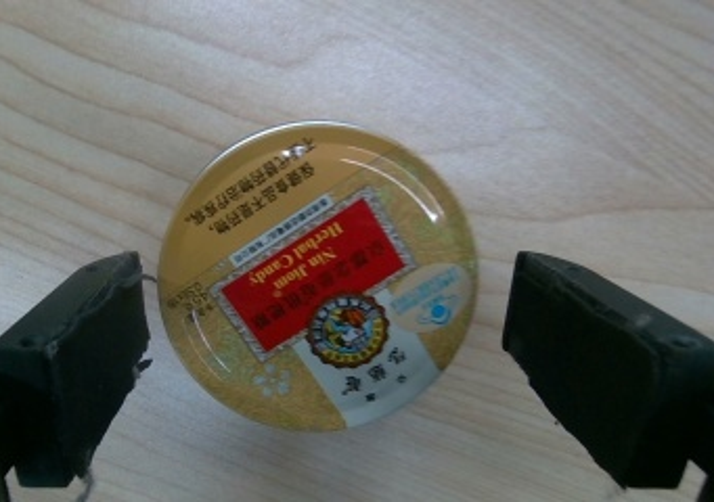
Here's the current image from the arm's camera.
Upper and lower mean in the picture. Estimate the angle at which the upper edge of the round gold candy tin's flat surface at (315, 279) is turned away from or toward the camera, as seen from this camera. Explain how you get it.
Normal (right, down, forward): [0.17, 0.23, -0.96]
Result: 17 degrees toward
